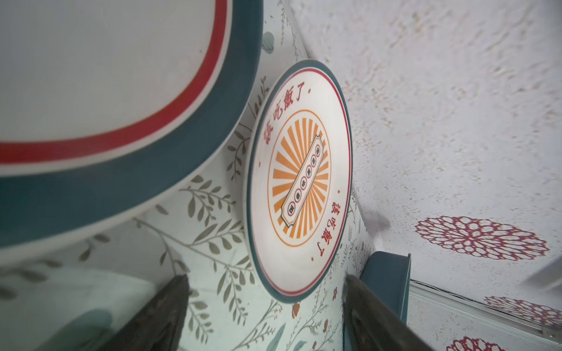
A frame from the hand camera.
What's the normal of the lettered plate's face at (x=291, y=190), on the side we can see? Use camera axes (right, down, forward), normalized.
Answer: (0.82, 0.08, -0.57)
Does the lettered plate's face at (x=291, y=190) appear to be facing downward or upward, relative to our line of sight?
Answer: Down.
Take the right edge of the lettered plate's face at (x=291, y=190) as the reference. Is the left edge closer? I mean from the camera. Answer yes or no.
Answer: Yes.
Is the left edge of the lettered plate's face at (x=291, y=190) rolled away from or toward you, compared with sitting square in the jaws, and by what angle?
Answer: Toward by 49 degrees.
